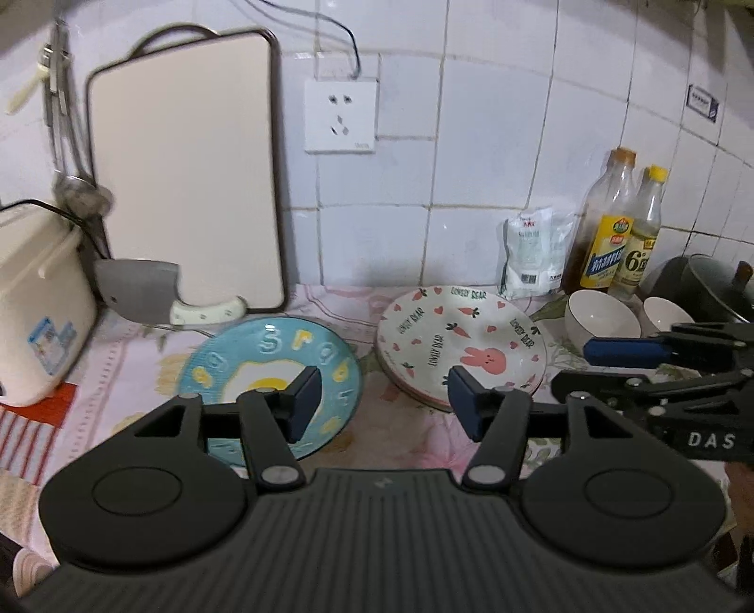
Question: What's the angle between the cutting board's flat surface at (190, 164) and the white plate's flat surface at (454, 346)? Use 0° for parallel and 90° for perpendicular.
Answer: 81°

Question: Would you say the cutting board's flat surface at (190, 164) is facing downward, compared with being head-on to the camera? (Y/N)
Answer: Y

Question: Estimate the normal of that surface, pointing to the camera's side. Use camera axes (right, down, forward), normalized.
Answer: (0.09, 0.52, -0.85)

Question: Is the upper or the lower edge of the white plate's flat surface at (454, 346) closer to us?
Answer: The lower edge

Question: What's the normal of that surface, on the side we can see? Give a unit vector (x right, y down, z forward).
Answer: (0.05, -0.76, -0.65)

